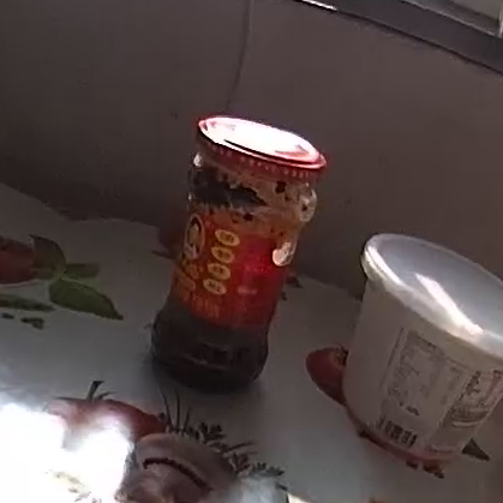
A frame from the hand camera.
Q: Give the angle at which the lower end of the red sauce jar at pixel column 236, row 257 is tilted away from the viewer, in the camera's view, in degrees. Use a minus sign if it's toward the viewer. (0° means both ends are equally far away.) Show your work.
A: Ends: lower column 193, row 388; upper column 273, row 126
Axis, upper to lower (right, down, forward): (-0.30, 0.88, 0.37)
Result: 23
